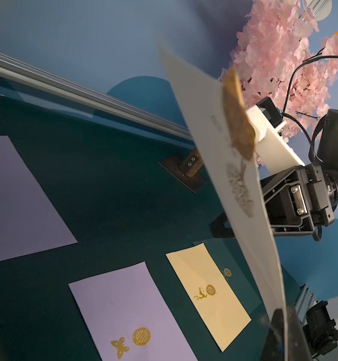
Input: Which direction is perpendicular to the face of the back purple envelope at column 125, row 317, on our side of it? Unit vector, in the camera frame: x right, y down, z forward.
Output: (0.53, -0.67, -0.52)
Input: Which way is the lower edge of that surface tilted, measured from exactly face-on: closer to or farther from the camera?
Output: Closer
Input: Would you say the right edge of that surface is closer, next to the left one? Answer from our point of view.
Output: No
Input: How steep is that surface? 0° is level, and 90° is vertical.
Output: 0°
